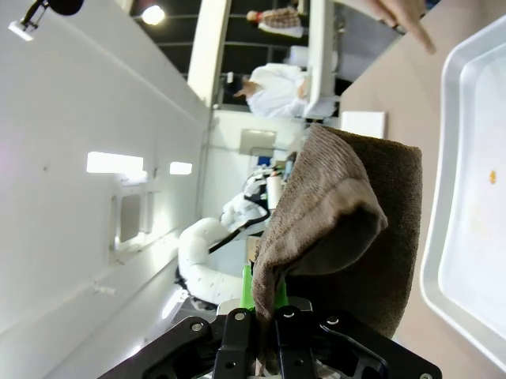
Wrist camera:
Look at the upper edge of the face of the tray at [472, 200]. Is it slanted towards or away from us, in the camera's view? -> away
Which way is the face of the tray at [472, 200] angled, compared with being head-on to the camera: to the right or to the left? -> left
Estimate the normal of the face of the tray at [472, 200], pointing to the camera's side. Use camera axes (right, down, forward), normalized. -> (-0.99, -0.11, 0.00)
